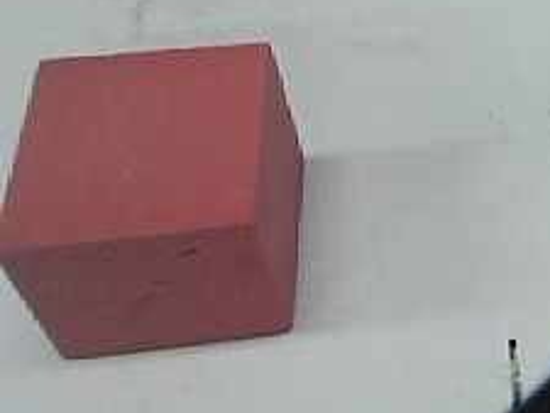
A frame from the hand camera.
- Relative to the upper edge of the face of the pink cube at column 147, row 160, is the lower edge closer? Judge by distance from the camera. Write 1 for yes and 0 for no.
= 1
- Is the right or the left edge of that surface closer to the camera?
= right
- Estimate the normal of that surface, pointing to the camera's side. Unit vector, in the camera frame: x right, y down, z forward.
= x=-0.20, y=-0.53, z=-0.83
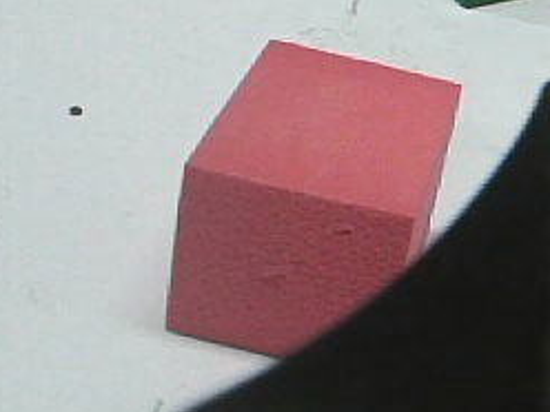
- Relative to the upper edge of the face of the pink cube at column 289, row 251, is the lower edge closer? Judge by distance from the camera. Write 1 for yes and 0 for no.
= 0
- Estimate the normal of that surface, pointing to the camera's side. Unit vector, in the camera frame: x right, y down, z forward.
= x=-0.31, y=0.62, z=-0.72
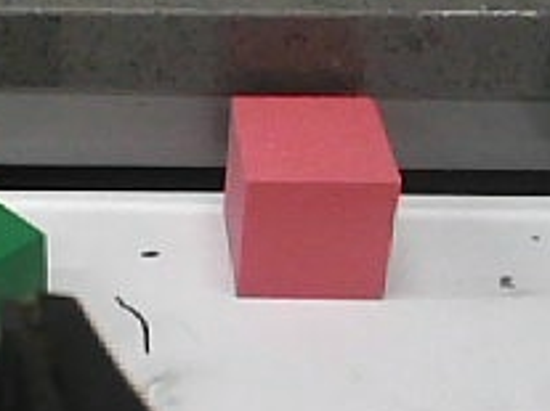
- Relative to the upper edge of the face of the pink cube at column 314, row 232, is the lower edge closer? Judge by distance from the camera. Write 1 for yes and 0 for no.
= 0
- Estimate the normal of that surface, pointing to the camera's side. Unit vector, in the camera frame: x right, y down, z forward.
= x=0.09, y=0.62, z=-0.78
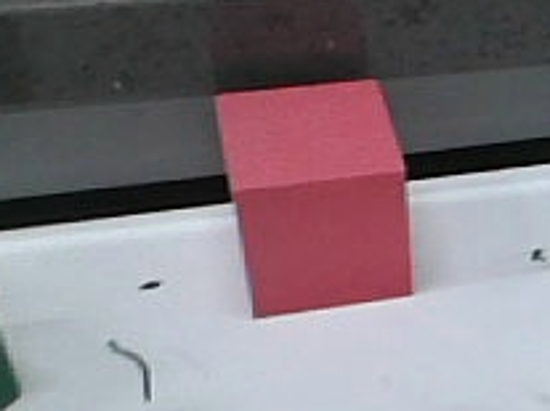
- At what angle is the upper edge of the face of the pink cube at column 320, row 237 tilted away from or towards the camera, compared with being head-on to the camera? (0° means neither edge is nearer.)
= 40° towards
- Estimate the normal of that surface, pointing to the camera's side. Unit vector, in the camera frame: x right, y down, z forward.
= x=0.11, y=0.62, z=-0.78
